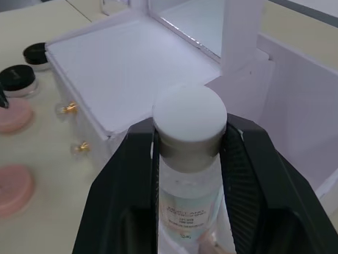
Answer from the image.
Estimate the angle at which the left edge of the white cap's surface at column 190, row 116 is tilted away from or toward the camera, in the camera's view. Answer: 4° toward the camera
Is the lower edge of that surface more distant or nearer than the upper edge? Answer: Nearer
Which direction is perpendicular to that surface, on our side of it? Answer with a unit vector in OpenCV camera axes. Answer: (-0.01, -0.65, -0.76)
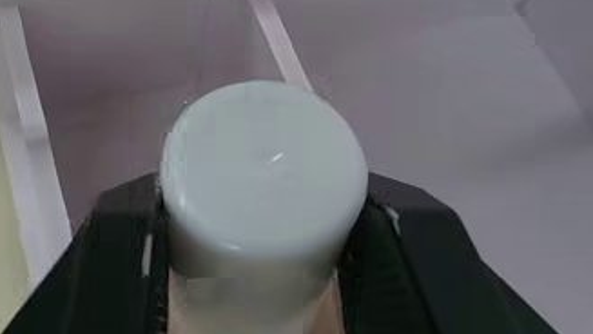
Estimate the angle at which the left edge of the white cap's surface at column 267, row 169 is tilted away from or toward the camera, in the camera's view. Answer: 3° toward the camera
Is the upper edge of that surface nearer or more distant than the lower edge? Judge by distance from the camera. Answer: More distant
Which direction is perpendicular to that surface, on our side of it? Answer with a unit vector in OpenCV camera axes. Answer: (0.08, -0.48, -0.87)
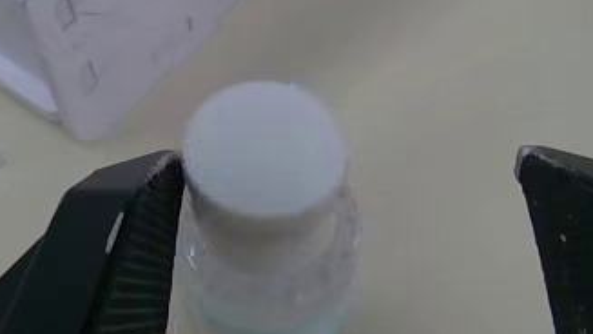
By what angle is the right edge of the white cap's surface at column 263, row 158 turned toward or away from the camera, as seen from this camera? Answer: 11° away from the camera
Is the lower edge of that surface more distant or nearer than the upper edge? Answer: Nearer
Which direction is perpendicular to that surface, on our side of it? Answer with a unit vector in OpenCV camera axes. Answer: (0.21, -0.46, -0.86)
